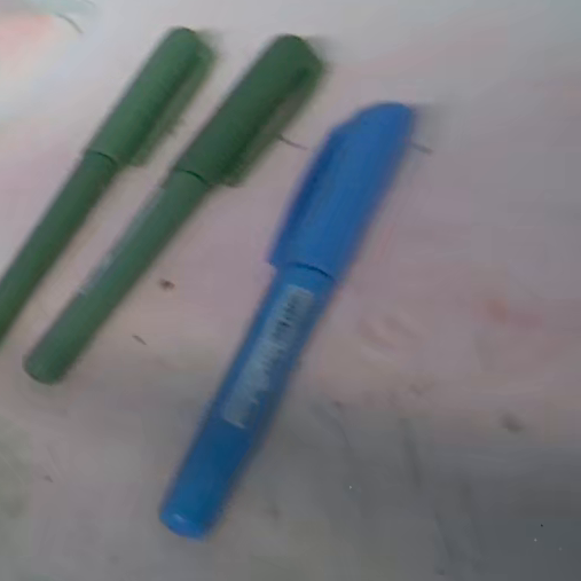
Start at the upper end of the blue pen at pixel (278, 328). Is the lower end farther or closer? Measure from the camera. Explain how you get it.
Ends: lower (182, 536); upper (383, 101)
Axis, upper to lower (right, down, forward): [-0.30, 0.81, -0.50]
Result: Closer.
